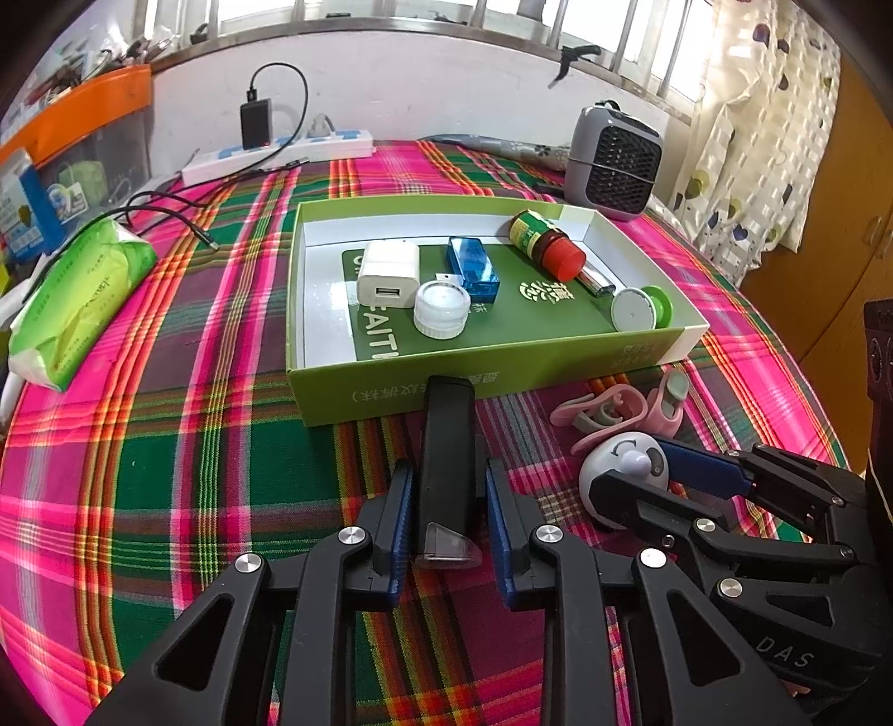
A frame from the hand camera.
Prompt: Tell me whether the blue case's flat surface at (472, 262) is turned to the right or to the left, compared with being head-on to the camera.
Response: right

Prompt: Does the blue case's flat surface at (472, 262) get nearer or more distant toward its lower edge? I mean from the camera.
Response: nearer

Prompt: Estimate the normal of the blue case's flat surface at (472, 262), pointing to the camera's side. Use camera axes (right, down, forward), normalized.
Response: x=0.11, y=-0.63, z=-0.77

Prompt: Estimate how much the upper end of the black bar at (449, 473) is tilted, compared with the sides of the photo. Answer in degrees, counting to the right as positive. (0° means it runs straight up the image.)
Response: 0

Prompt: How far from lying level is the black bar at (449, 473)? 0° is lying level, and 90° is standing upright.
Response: 2 deg

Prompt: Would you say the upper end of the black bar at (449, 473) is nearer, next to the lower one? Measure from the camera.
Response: no

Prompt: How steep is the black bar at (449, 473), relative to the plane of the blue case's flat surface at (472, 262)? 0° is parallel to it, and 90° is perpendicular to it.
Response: 3 deg

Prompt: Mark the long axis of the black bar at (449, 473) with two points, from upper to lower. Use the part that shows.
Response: (449, 376) and (449, 569)

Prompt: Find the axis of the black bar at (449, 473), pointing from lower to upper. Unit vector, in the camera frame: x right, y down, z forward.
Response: x=0.00, y=-0.74, z=0.68

